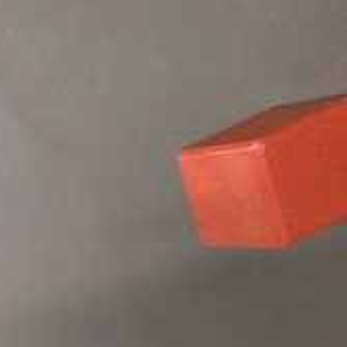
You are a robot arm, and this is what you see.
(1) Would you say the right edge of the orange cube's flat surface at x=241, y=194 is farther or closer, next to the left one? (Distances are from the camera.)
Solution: Closer
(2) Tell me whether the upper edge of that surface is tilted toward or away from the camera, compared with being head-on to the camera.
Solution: Toward
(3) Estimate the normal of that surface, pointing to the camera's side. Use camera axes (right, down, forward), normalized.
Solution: (-0.68, 0.39, -0.62)
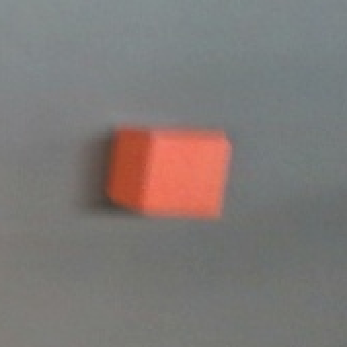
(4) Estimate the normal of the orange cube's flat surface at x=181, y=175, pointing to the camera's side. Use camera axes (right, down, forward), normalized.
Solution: (0.48, 0.12, -0.87)
